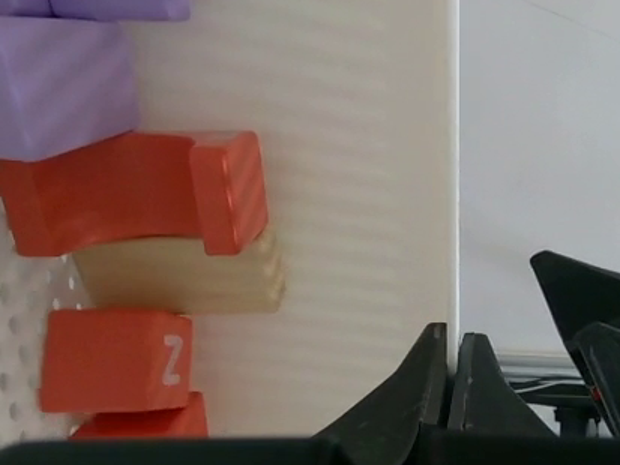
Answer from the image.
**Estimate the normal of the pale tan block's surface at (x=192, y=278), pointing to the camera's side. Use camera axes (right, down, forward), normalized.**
[-0.28, 0.29, -0.91]

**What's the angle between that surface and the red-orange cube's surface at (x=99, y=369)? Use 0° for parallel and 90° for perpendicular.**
15°

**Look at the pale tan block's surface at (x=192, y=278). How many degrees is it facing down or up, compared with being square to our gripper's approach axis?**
up by 30°

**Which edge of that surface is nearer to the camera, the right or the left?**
right

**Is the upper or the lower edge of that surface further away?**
lower

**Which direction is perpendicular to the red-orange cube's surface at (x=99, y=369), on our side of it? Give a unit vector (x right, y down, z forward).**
[-0.29, 0.04, -0.96]

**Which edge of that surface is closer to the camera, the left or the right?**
right

